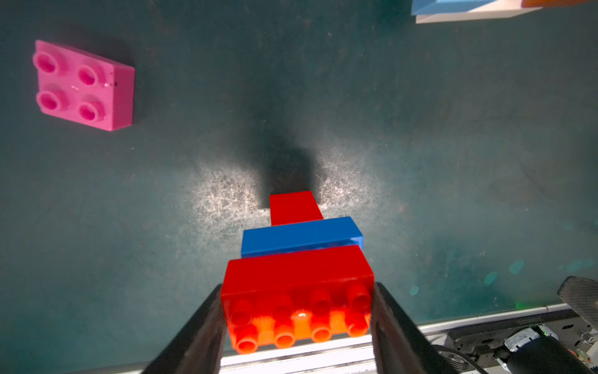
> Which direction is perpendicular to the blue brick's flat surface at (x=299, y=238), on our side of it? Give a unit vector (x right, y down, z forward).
(-0.01, -0.86, -0.51)
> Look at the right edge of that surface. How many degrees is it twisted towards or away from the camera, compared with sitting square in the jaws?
1 degree towards the camera
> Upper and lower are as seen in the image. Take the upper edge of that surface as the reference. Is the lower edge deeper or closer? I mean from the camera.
Closer
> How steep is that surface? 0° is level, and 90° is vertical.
83 degrees
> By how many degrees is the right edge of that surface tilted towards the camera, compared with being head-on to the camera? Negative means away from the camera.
1
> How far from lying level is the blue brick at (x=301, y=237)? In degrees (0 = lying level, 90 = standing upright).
3 degrees
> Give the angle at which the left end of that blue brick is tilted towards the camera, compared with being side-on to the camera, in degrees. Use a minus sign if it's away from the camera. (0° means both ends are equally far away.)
9
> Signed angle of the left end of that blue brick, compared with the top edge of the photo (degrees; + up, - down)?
-8
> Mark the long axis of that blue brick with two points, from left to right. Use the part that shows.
(x=240, y=245) and (x=361, y=228)
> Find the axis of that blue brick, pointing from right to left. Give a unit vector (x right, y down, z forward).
(-0.98, 0.10, -0.15)
